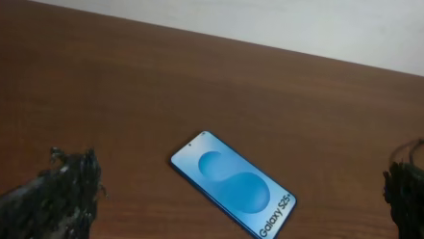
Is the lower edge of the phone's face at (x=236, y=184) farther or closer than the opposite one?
closer
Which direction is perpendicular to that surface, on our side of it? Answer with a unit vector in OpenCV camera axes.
x=0.17, y=-0.67, z=-0.73
